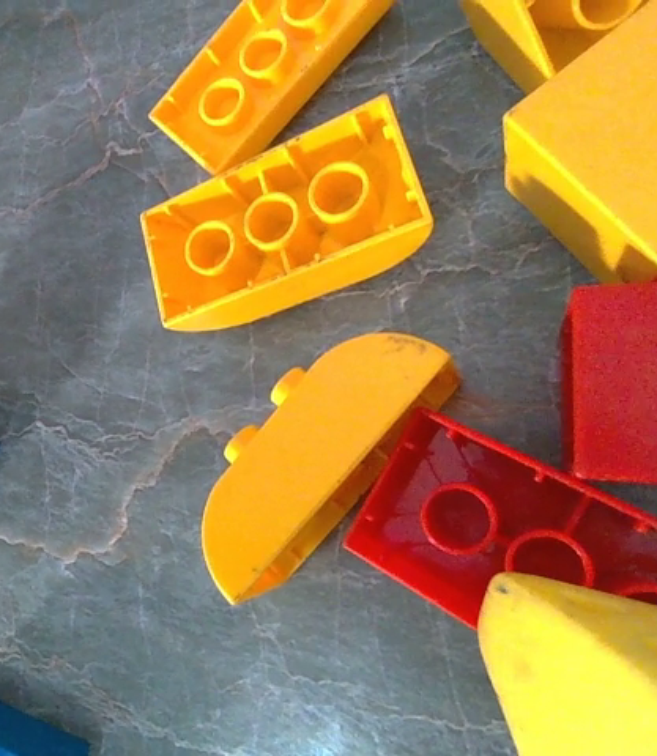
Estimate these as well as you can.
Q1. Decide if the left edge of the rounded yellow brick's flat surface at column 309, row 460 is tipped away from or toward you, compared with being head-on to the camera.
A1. away

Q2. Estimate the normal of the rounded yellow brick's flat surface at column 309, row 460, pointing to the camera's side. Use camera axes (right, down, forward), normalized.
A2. (-0.26, -0.15, -0.95)

